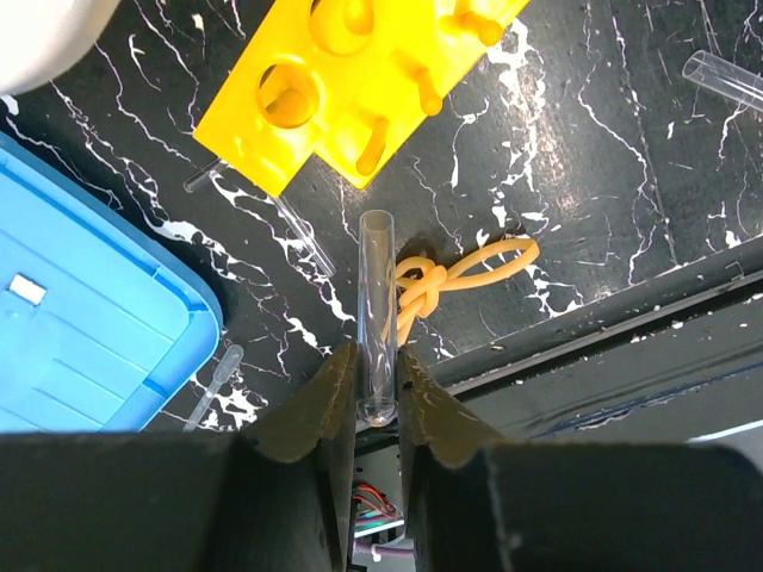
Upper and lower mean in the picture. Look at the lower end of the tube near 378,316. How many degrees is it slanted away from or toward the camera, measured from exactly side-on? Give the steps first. Ends: lower 378,426; upper 378,210
Axis, upper to lower (right, down, forward): (0.00, 0.83, -0.57)
Result: Toward the camera by 32°.
